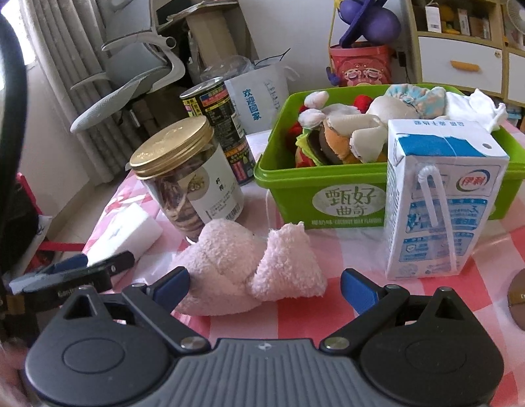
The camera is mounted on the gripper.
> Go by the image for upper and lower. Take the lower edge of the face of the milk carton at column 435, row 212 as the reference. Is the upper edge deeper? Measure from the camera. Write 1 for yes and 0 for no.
0
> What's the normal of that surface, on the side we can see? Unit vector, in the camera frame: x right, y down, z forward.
[-0.23, 0.66, -0.72]
